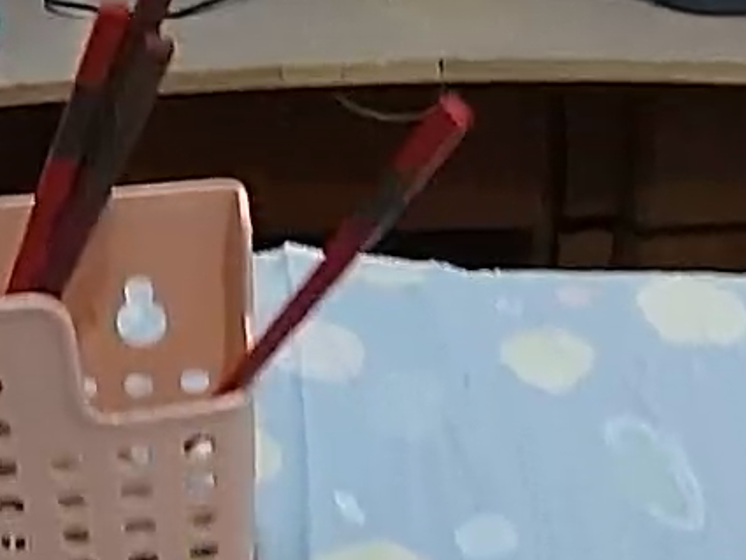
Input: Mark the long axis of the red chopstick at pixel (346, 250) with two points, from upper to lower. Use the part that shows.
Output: (466, 102) and (222, 397)
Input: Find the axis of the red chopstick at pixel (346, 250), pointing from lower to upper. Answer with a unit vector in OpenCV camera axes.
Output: x=0.52, y=-0.58, z=-0.62
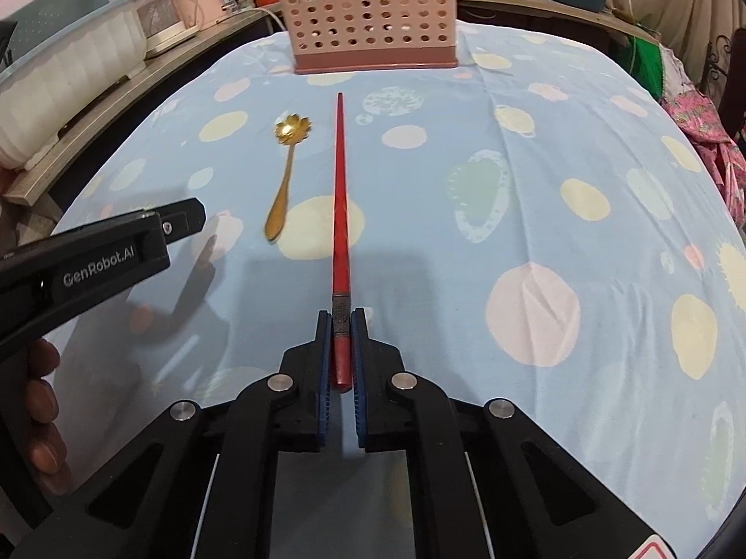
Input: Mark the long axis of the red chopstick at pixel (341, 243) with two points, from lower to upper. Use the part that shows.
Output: (342, 392) and (340, 93)
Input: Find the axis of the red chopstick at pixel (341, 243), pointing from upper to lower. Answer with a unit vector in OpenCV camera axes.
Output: x=0.07, y=0.83, z=-0.55
